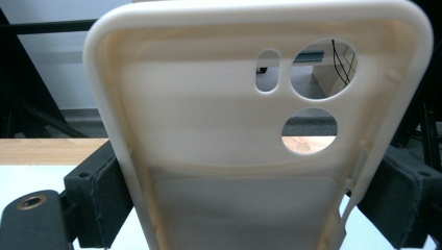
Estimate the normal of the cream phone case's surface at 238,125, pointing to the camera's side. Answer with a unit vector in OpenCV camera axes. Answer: [-0.01, 0.48, -0.88]
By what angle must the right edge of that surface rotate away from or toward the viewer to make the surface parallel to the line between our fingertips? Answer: Turn it 1 deg away from the viewer
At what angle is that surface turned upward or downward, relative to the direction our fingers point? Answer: 11 deg downward
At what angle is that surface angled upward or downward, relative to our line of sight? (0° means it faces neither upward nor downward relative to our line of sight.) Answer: 29 deg downward
